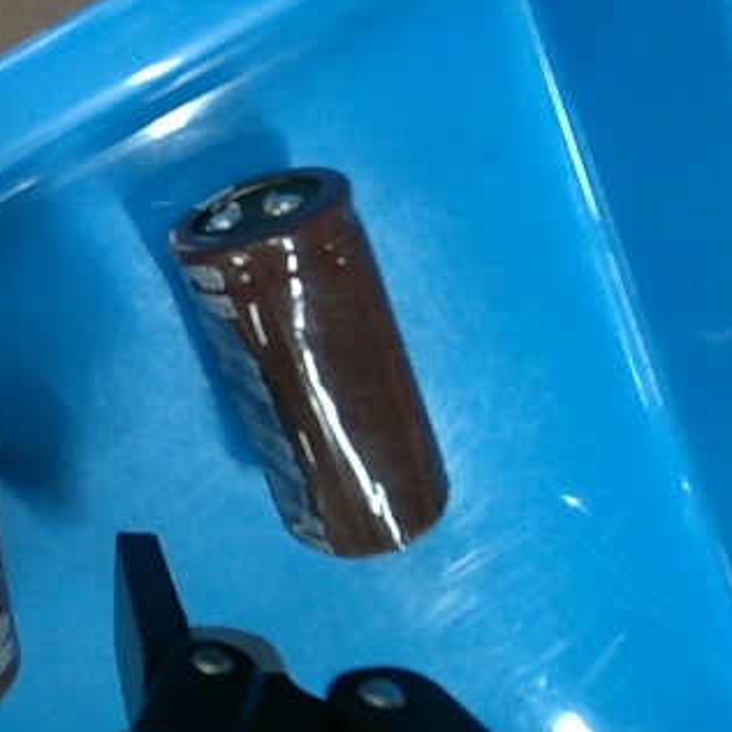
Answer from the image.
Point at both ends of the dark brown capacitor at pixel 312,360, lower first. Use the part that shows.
374,554 and 254,179
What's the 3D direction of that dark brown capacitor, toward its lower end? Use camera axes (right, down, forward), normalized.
(0.22, 0.83, 0.52)
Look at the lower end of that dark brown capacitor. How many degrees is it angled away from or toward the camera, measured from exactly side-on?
away from the camera by 32 deg
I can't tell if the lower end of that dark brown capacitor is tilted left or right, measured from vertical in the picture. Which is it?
right
